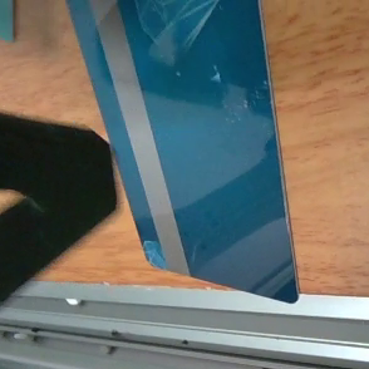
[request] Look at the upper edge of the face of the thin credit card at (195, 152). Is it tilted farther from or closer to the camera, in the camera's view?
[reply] closer
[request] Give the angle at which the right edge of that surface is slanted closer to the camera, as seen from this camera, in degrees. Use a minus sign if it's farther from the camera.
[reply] 47
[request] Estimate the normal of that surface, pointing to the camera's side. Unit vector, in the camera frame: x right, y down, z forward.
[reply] x=-0.71, y=0.33, z=-0.63
